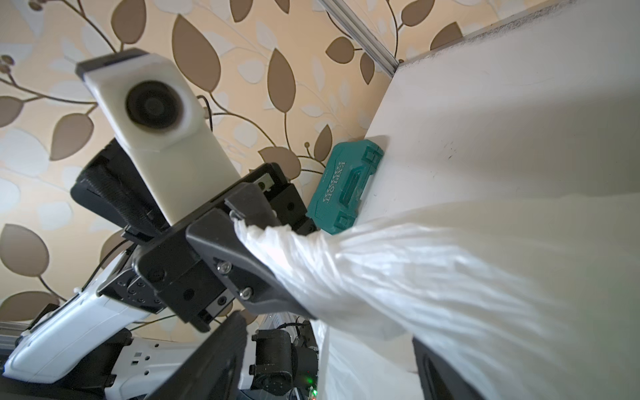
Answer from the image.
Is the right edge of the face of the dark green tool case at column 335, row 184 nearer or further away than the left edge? Nearer
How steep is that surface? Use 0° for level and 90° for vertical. 1 degree
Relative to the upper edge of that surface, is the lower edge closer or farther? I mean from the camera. Closer
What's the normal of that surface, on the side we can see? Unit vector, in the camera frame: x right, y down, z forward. (-0.79, -0.39, -0.46)
